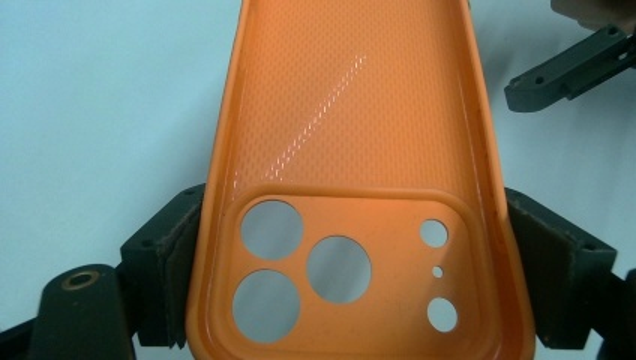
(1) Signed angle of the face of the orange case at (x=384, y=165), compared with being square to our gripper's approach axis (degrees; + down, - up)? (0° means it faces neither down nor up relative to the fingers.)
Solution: -41
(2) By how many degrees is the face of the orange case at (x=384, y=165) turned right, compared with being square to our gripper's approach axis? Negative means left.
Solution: 4
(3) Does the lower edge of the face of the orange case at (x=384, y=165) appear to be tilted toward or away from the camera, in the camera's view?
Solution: Toward.
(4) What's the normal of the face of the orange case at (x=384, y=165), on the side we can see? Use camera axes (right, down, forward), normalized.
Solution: x=0.05, y=-0.40, z=-0.91
